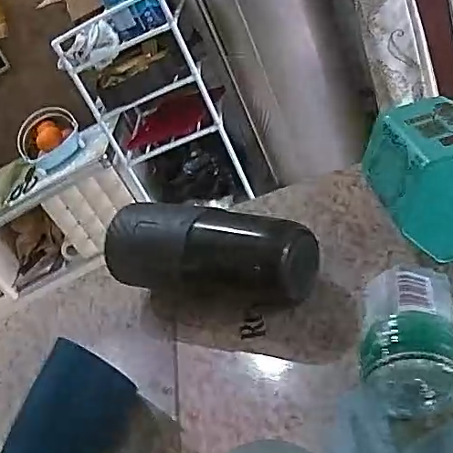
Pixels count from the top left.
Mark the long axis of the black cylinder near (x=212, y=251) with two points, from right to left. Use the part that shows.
(x=318, y=267) and (x=105, y=239)

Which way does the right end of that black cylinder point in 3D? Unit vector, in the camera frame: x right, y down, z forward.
(0.84, 0.11, -0.53)

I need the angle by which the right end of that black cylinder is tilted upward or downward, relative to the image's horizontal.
8° downward

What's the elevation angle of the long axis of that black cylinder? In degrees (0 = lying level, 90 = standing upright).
7°

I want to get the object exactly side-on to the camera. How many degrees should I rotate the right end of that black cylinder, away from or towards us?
Turn it 35° away from us

